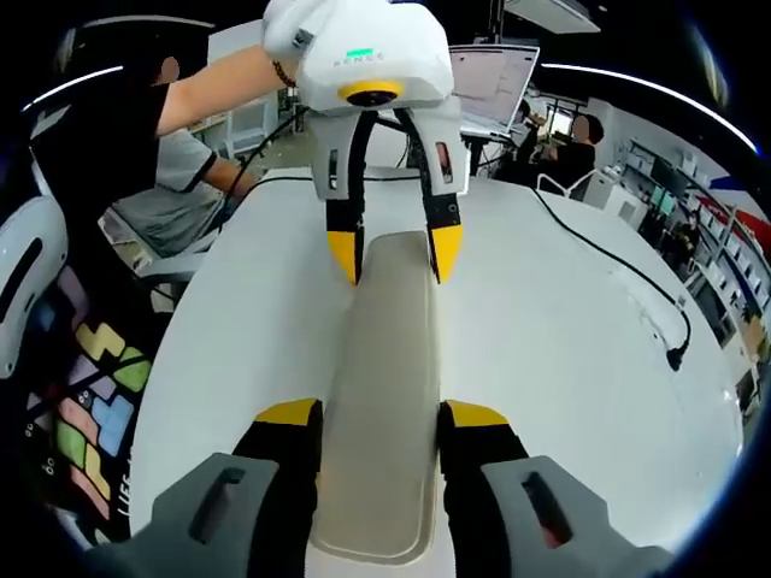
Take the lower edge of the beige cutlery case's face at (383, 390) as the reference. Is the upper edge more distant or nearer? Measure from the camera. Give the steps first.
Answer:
Normal (right, down, forward): (-0.10, -0.75, -0.65)
Result: More distant
